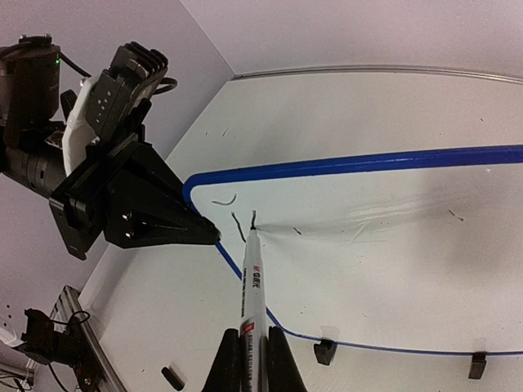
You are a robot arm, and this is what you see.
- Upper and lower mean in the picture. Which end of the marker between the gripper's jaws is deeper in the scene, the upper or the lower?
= the upper end
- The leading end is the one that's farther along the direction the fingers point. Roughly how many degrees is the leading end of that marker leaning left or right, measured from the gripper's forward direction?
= 0 degrees
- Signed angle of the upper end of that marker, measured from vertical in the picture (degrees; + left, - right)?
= 0
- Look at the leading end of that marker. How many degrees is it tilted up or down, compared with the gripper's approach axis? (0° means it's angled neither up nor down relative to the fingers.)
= 5 degrees down
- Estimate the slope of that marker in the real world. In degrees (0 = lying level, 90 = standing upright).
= 26 degrees
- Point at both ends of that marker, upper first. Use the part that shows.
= (252, 211) and (254, 391)
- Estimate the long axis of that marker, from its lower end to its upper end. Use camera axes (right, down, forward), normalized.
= x=-0.03, y=-0.36, z=0.93
